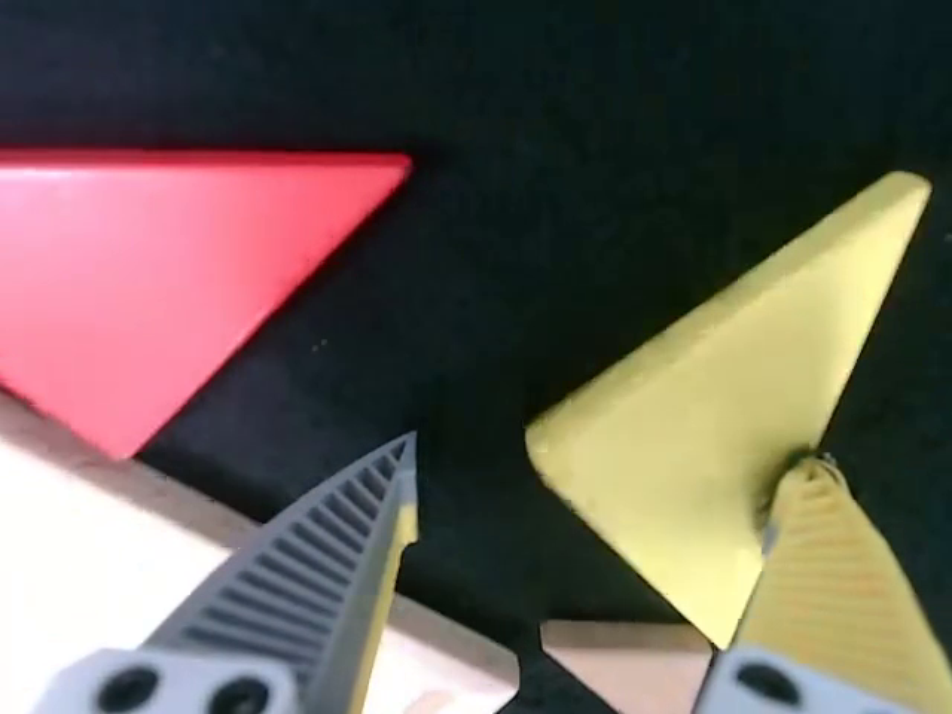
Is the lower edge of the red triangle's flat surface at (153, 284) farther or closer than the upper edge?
Farther
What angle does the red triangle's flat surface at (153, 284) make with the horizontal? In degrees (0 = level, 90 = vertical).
1 degree
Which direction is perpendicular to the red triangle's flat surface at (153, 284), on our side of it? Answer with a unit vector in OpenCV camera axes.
(0.06, 0.53, -0.84)
